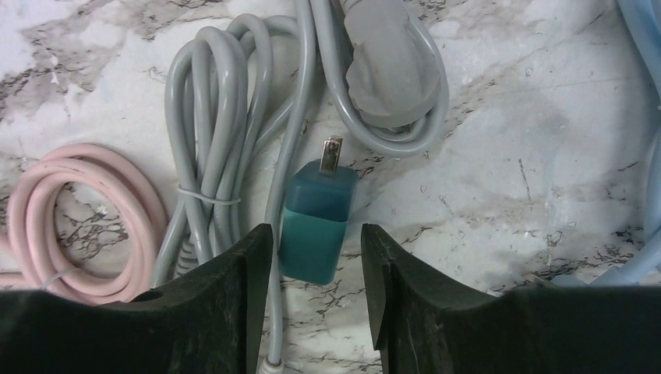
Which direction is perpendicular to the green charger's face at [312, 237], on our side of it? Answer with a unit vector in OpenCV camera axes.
(-0.13, 0.28, -0.95)
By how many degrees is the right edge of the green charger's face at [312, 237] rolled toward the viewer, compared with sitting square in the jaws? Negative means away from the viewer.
8
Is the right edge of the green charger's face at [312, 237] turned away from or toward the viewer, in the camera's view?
toward the viewer
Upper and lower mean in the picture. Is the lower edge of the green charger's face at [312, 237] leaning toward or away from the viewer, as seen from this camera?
away from the viewer
